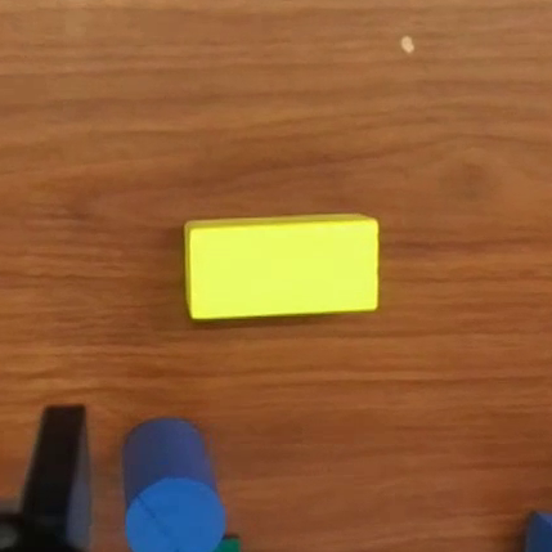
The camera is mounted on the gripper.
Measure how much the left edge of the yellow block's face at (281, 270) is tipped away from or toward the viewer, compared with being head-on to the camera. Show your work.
Normal (right, down, forward): x=0.02, y=0.04, z=-1.00
Result: Toward the viewer by 2 deg.

